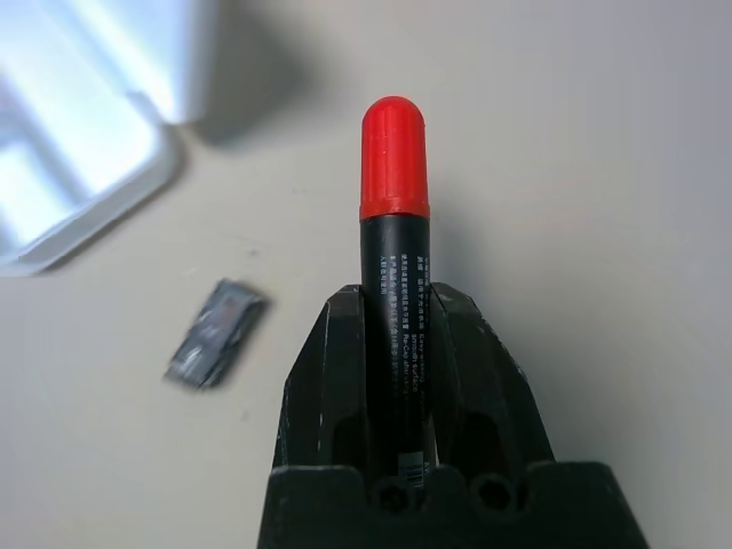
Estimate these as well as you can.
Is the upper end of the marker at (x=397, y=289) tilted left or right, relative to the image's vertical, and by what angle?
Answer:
2° left
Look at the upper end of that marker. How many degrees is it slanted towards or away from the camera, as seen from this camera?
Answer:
7° away from the camera
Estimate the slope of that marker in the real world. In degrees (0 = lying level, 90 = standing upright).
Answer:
3°
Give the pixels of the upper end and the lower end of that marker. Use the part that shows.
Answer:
(x=391, y=97) and (x=403, y=487)
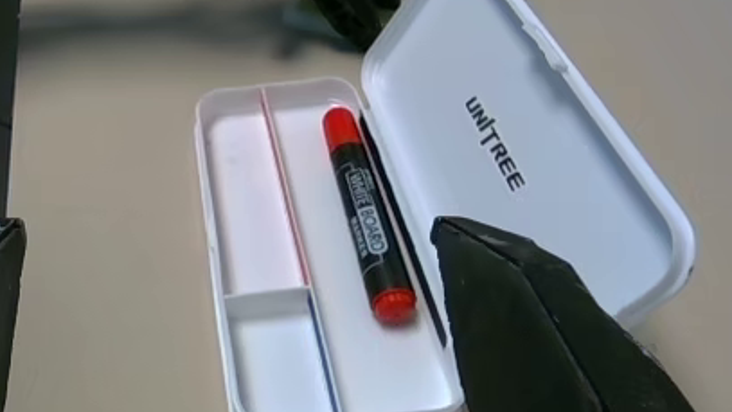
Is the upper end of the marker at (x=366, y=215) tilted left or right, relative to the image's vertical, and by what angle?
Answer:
17° left
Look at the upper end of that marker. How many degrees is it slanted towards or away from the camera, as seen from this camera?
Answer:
40° away from the camera
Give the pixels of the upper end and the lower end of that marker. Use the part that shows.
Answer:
(x=333, y=108) and (x=399, y=324)
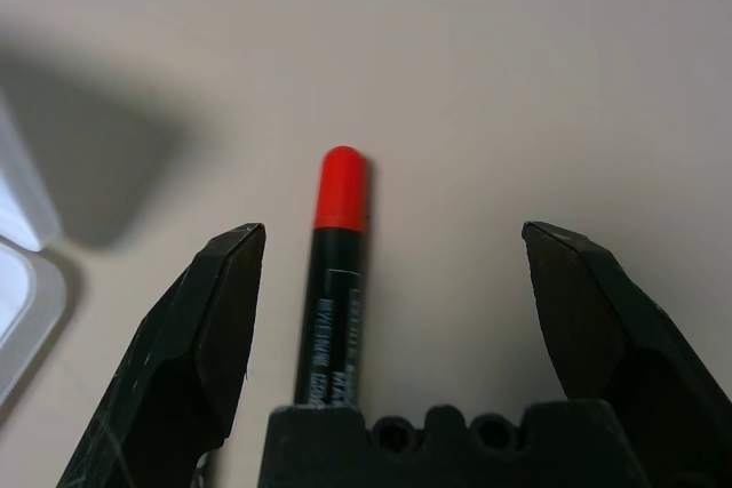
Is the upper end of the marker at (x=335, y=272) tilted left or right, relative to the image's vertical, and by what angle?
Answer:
4° right
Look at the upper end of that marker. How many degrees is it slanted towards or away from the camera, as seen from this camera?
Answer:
13° away from the camera
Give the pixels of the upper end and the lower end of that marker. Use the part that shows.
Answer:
(x=345, y=146) and (x=325, y=405)
